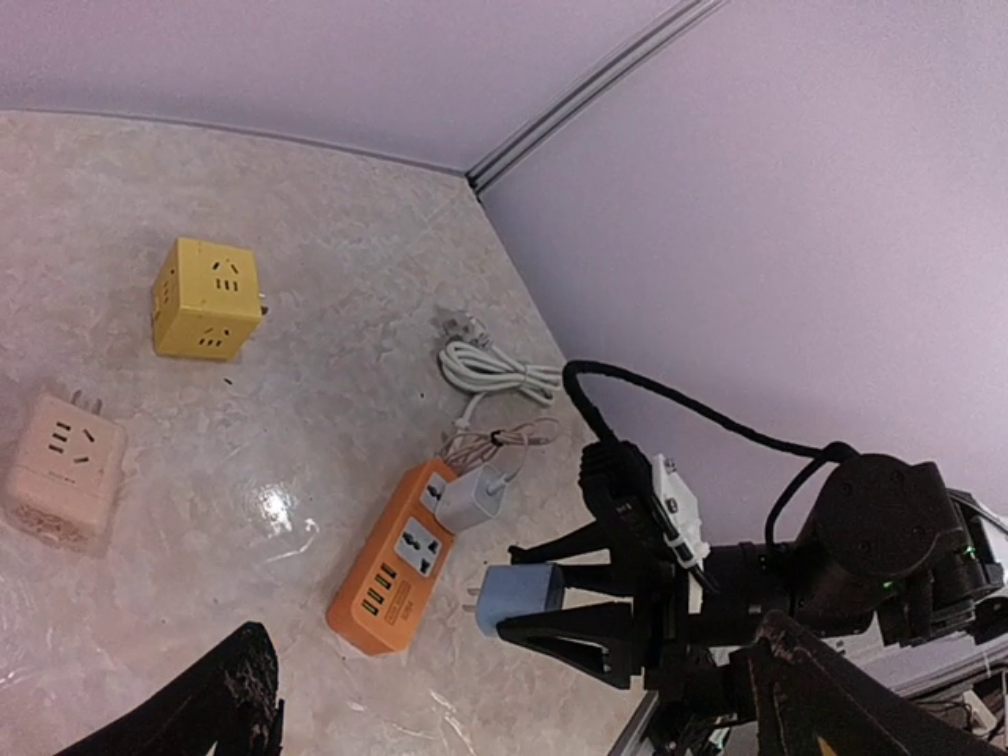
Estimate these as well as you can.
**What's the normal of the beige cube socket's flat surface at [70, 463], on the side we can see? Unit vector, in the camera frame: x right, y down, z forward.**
x=0.73, y=-0.45, z=-0.52

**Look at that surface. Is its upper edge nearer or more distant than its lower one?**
more distant

